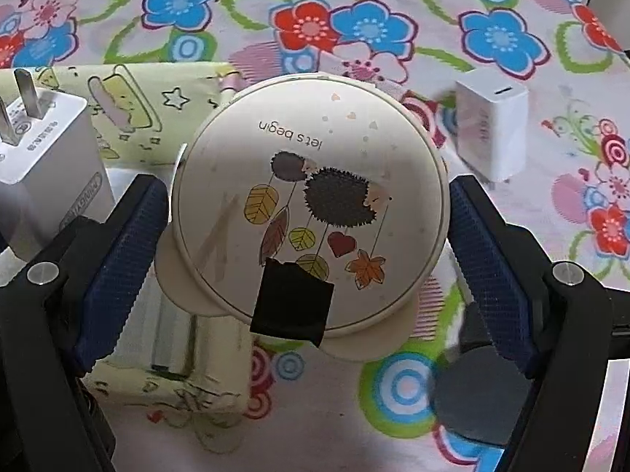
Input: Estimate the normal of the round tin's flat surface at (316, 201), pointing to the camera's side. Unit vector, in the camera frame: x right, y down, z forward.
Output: x=-0.01, y=-0.18, z=-0.98
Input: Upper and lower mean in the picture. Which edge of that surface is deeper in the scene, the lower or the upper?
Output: upper
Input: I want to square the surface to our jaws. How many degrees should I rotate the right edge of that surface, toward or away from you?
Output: turn it 2° away from me
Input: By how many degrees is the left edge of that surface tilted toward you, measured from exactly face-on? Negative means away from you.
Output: 0
